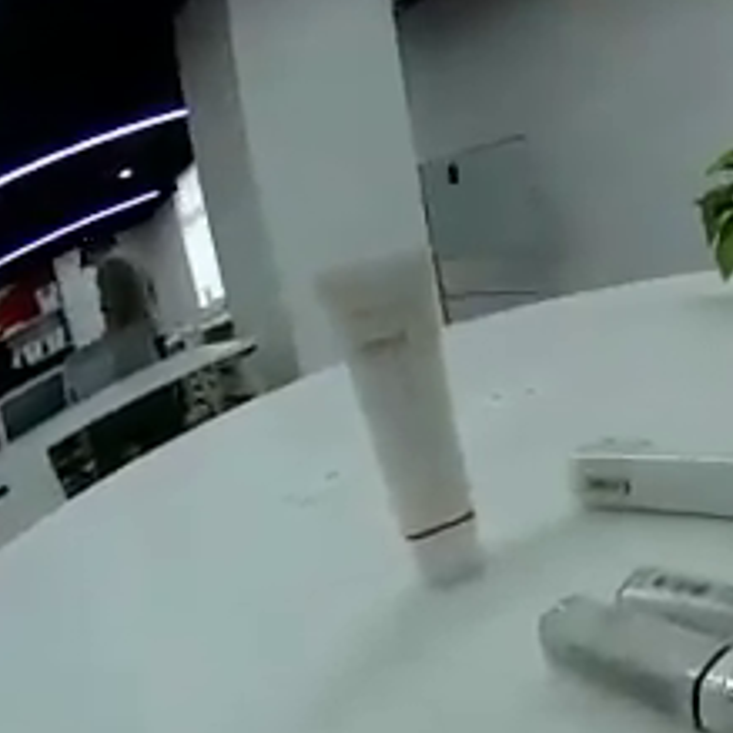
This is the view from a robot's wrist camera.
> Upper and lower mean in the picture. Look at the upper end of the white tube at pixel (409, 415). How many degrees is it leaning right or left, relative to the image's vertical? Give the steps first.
Ends: upper (371, 256); lower (451, 576)
Result: Left by 14 degrees.
